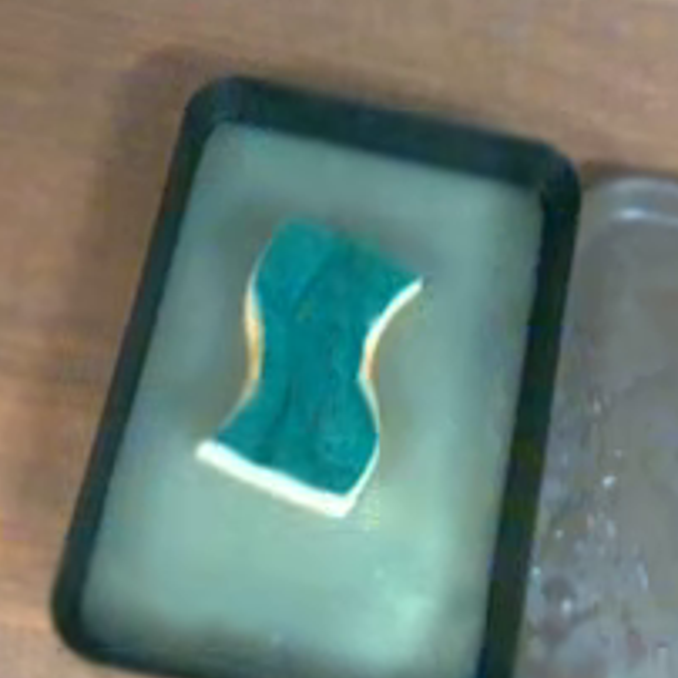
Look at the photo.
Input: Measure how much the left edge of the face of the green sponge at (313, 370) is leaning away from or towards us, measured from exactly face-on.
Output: towards by 5°
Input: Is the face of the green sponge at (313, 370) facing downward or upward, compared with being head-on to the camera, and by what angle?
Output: up by 16°
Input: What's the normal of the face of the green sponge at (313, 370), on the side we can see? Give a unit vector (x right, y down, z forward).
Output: (0.11, -0.30, -0.95)
